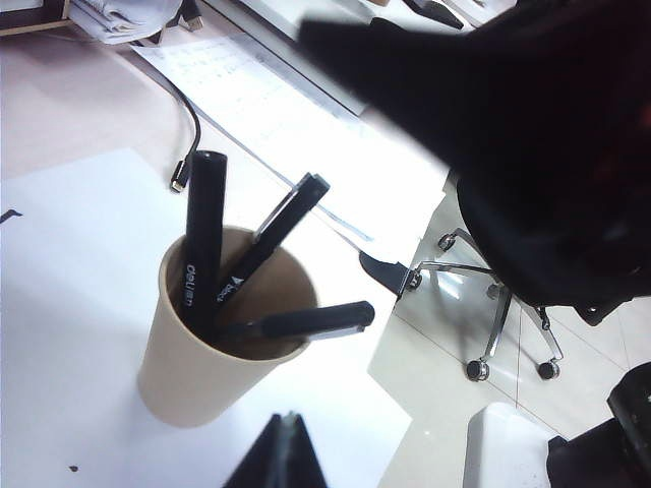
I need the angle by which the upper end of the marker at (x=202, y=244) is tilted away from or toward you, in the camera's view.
toward by 24°
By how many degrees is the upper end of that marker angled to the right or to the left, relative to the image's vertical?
right by 5°
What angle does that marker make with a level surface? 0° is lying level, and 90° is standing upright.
62°
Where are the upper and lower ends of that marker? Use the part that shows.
(x=210, y=151) and (x=194, y=338)
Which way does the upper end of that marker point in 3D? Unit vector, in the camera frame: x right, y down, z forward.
(0.17, -0.92, -0.36)
